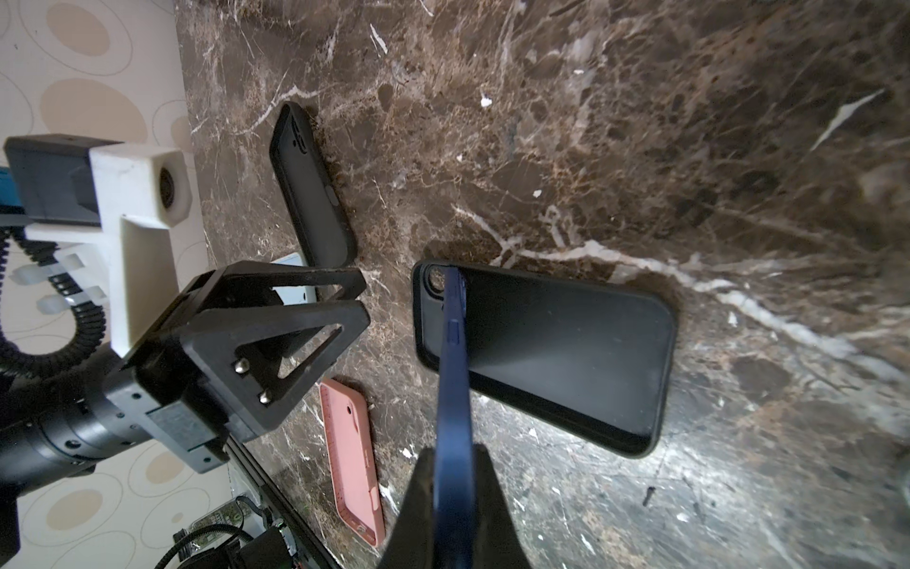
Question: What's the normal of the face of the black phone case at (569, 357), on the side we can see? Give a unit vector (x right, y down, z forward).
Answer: x=-0.61, y=0.16, z=-0.78

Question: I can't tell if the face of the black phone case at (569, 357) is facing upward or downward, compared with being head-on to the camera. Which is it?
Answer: Down.

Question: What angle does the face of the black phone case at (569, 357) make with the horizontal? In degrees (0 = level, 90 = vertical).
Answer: 1°.

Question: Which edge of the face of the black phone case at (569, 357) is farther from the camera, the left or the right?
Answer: Left.

